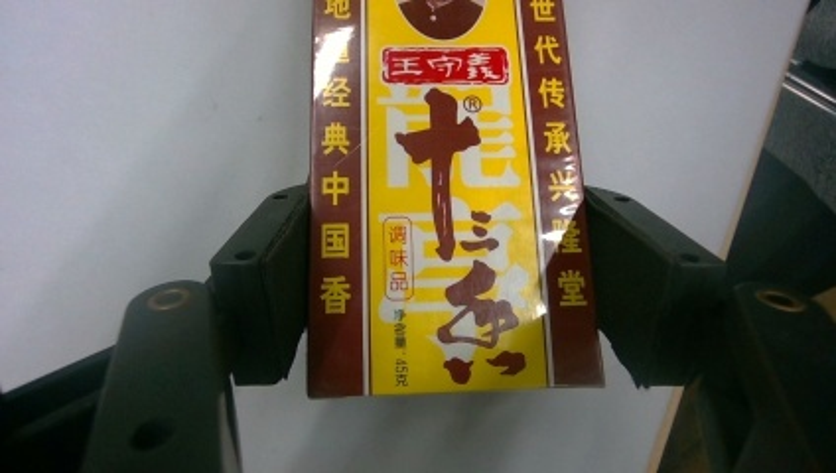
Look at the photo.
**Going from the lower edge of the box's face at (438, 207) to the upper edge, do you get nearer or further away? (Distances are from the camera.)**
Further away

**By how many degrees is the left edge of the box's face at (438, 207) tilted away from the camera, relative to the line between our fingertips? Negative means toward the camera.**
-3

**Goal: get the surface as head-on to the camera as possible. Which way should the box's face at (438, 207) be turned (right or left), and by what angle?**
Turn it left by 6°

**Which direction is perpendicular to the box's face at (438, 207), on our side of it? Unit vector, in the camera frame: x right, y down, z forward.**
(0.06, -0.21, -0.98)

